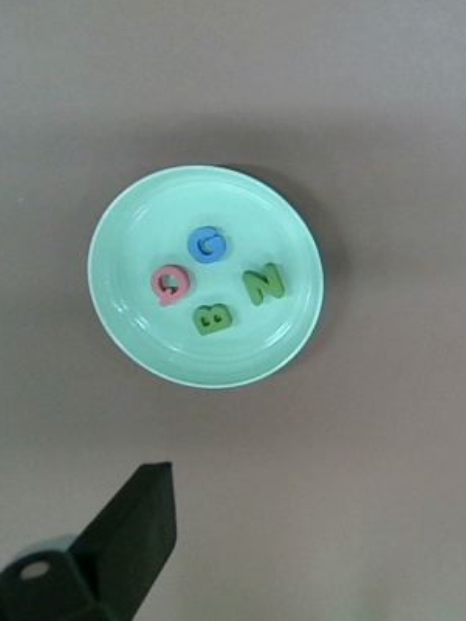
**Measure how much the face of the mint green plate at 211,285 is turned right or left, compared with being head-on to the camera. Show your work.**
Normal (right, down, forward): x=-0.22, y=0.35, z=-0.91
Result: Left by 15 deg.

